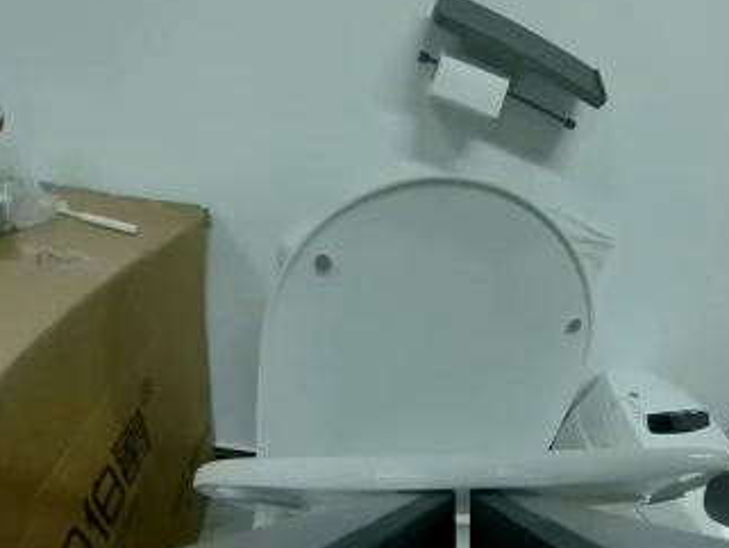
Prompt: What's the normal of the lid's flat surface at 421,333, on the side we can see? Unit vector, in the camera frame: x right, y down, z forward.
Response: x=-0.02, y=0.25, z=-0.97

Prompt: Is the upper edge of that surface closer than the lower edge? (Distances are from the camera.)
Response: yes

